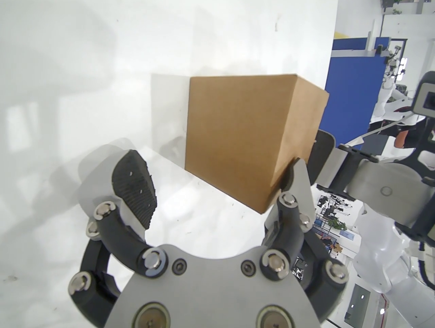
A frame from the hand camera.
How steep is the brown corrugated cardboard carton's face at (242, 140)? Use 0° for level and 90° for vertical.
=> 84 deg.
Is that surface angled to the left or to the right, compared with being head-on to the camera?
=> To the left.
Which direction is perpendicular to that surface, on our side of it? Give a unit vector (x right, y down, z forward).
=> [-0.59, 0.22, -0.77]
